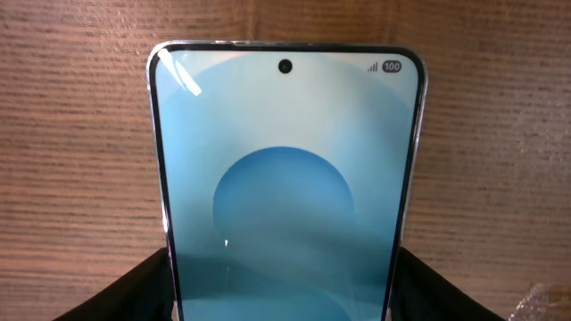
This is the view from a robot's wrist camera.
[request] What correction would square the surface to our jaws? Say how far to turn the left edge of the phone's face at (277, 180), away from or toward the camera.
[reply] 0 deg
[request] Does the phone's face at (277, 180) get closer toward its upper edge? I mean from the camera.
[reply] yes
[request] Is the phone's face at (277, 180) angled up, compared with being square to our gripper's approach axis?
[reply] yes
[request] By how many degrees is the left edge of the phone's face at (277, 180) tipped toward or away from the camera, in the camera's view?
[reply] away by 2 deg
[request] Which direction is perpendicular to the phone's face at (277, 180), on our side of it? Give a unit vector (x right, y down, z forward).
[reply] x=-0.01, y=0.29, z=-0.96
